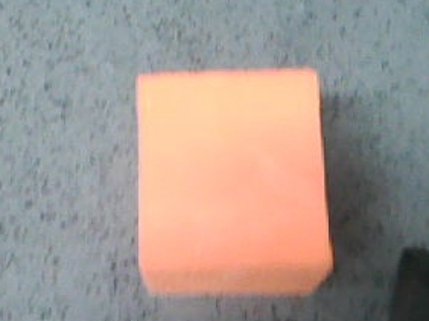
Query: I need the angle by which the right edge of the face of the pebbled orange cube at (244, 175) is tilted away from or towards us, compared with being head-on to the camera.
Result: 4 degrees away.
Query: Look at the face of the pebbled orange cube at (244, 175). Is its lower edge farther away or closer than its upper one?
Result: Closer.
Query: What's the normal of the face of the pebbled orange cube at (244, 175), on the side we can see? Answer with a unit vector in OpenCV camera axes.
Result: (0.03, -0.30, -0.95)
